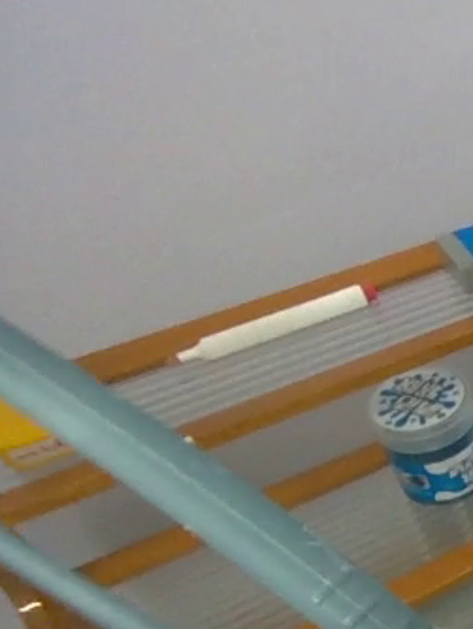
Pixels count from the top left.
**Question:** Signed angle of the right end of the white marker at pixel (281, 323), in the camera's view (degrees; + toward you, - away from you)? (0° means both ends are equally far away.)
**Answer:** 1

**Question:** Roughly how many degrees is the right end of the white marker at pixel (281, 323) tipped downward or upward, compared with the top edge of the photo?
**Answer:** 19 deg up

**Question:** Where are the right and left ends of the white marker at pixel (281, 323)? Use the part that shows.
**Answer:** (375, 290) and (176, 360)

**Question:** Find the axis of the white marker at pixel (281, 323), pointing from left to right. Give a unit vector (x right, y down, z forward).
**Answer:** (0.91, -0.40, -0.05)

